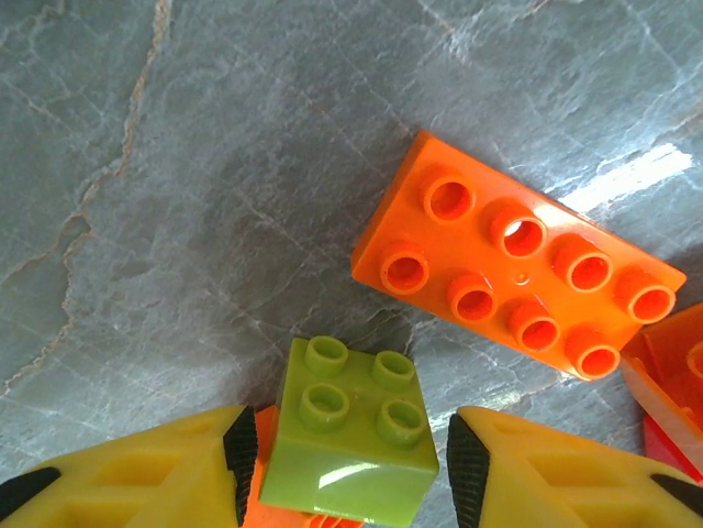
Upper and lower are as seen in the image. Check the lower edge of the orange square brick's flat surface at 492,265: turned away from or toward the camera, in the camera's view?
away from the camera
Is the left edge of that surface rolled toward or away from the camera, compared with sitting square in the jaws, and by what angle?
1° toward the camera
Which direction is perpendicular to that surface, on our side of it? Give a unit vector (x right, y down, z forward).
(0.01, 0.43, -0.90)
